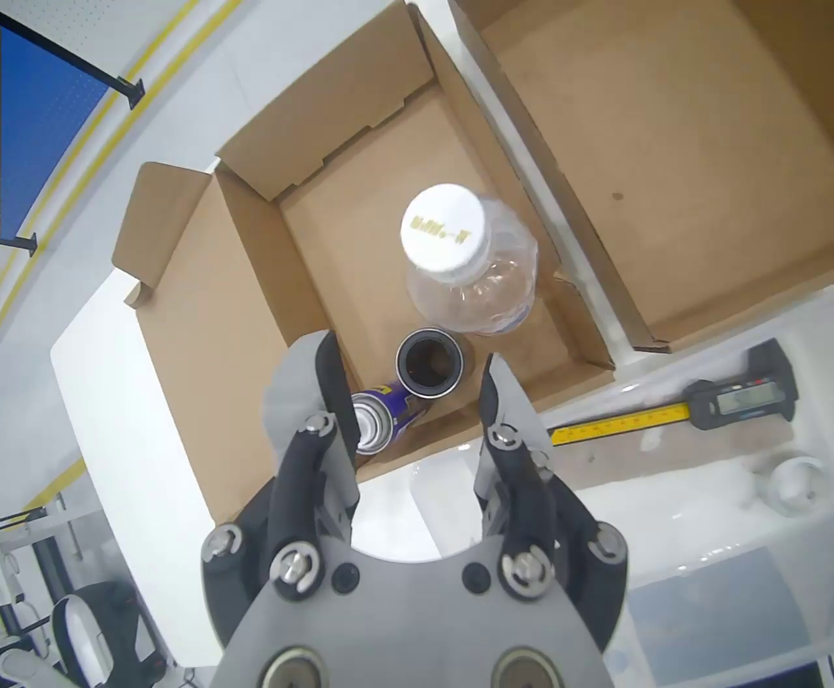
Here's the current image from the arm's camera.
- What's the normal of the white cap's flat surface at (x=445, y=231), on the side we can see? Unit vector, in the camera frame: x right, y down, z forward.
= [-0.28, 0.01, -0.96]
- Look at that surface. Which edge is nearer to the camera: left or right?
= the right edge
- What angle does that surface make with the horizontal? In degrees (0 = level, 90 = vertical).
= 1°
